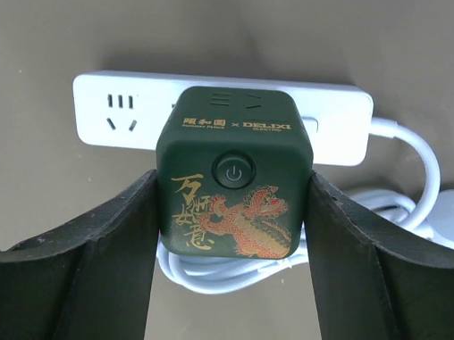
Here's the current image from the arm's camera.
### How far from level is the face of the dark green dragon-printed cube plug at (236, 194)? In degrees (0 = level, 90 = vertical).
6°

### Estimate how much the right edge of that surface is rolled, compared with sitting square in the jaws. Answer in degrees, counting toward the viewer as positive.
0

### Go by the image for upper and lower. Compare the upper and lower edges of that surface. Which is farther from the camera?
lower

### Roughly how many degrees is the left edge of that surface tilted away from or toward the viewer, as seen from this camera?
0°

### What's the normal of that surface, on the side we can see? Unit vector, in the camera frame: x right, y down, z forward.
[-0.03, 0.41, -0.91]

